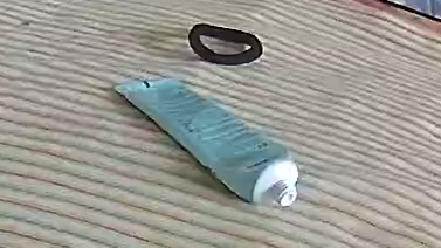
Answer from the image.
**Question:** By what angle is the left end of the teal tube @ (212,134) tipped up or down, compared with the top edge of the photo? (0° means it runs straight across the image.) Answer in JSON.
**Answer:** {"direction": "up", "degrees": 36}

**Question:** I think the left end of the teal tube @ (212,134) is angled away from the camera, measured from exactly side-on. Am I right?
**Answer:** Yes

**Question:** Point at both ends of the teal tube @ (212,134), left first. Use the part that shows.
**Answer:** (123,75) and (297,199)

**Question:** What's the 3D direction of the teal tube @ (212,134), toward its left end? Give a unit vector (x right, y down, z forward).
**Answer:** [-0.60, -0.42, 0.67]

